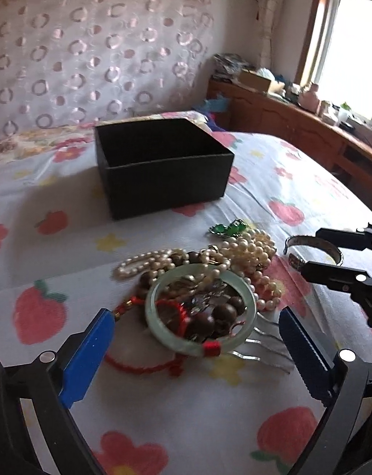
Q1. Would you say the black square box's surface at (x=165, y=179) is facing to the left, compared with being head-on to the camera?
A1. no

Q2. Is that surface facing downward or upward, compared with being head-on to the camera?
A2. downward

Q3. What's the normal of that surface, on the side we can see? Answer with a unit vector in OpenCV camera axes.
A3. (0.42, 0.69, -0.59)

